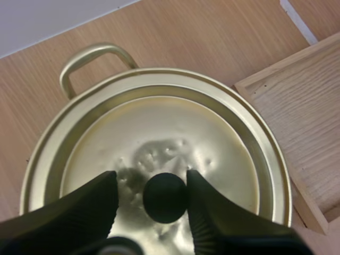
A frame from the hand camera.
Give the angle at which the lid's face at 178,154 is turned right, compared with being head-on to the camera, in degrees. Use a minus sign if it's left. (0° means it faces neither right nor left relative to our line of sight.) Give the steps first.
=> Normal (right, down, forward): x=0.07, y=-0.25, z=-0.97
Result: 7
